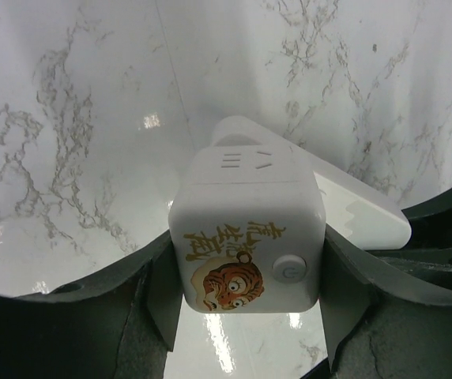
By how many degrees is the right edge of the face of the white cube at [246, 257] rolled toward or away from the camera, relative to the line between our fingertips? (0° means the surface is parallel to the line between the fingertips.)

Toward by 1°.

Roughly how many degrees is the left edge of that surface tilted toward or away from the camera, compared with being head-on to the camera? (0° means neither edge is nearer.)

Away by 2°.

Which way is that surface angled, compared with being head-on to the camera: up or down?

Down.

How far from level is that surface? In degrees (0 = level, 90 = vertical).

34°.

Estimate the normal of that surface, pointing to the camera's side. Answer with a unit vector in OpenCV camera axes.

(-0.09, 0.45, -0.89)

